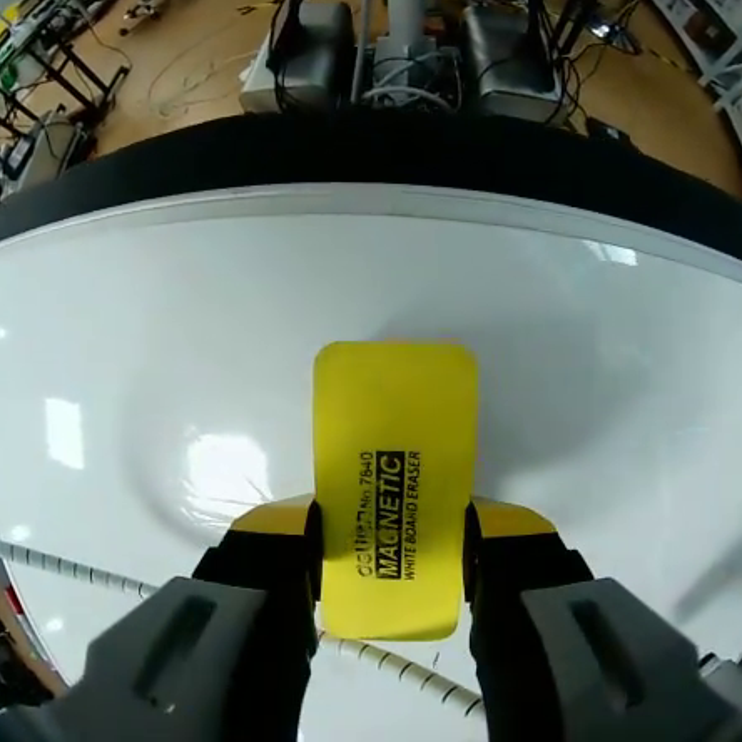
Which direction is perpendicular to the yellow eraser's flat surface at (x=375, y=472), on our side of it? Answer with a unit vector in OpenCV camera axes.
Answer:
[-0.08, -0.04, -1.00]
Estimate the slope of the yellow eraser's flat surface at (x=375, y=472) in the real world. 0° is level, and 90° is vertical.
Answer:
2°.
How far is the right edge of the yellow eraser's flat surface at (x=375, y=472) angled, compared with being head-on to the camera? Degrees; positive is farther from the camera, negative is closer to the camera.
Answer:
-4
